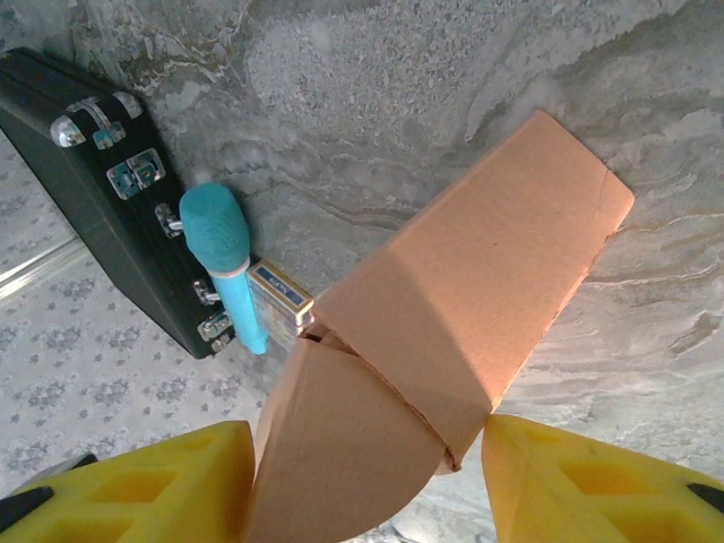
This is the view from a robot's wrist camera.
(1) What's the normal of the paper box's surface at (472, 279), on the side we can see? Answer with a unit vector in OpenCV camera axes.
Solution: [0.30, -0.38, -0.87]
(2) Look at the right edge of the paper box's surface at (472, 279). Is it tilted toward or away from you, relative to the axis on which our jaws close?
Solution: Away from me
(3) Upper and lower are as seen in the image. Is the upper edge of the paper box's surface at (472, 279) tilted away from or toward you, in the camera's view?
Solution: Away from me
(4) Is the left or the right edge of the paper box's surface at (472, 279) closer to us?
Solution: The left edge
